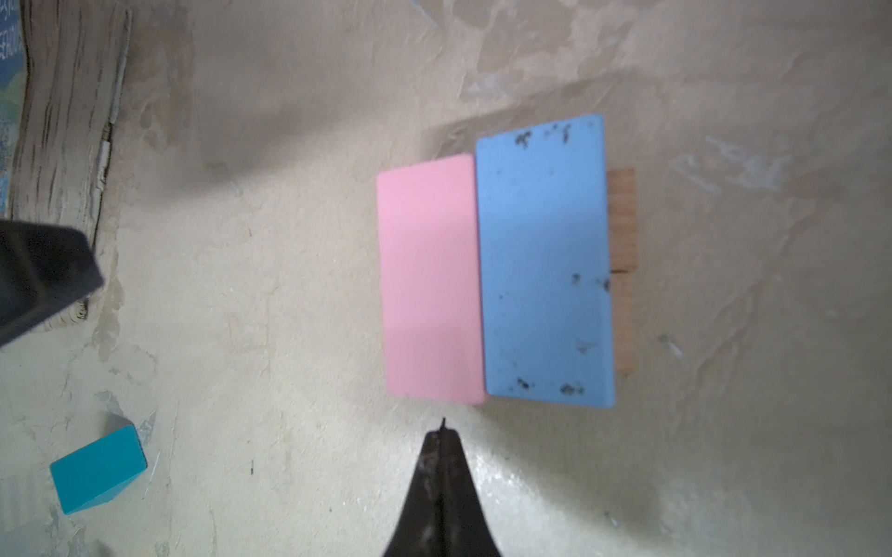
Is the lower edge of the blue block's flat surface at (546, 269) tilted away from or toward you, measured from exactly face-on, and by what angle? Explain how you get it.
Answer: Normal (right, down, forward): x=-0.38, y=0.04, z=-0.93
Result: away from me by 1 deg
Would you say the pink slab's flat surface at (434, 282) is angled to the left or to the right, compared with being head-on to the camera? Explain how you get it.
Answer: Normal (right, down, forward): x=-0.37, y=0.04, z=-0.93
Result: to the left
